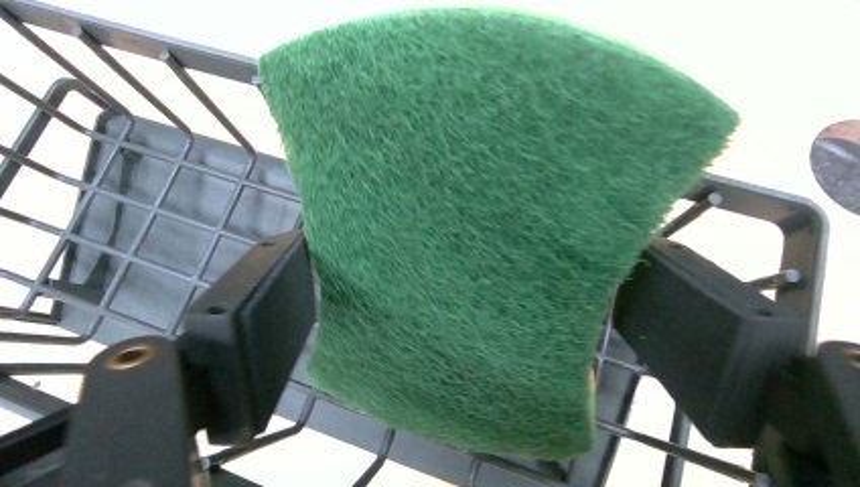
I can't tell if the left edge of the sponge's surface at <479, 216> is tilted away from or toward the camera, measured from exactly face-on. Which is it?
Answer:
away
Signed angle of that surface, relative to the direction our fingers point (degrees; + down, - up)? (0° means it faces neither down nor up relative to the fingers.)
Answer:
11
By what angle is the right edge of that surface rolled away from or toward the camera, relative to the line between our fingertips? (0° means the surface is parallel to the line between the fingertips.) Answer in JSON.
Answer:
{"direction": "toward", "degrees": 14}
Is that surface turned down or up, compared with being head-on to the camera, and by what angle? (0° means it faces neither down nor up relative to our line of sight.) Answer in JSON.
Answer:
{"direction": "down", "degrees": 24}
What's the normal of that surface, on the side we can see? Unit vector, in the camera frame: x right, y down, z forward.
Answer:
x=-0.24, y=0.46, z=-0.85
